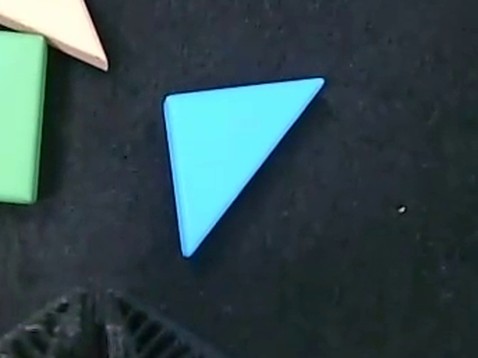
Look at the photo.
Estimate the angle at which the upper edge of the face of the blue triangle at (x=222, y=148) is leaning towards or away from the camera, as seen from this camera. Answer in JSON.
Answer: {"direction": "away", "degrees": 6}
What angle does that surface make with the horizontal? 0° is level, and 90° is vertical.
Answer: 3°
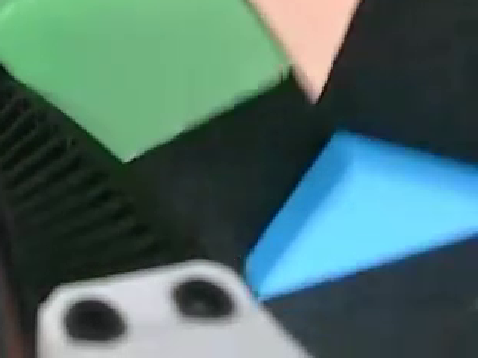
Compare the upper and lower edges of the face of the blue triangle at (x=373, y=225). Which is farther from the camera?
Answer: The lower edge
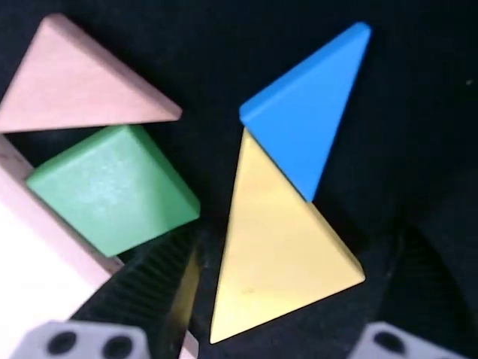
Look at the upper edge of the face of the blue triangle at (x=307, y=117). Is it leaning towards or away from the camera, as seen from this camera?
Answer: Towards
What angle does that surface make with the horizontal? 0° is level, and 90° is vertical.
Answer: 1°
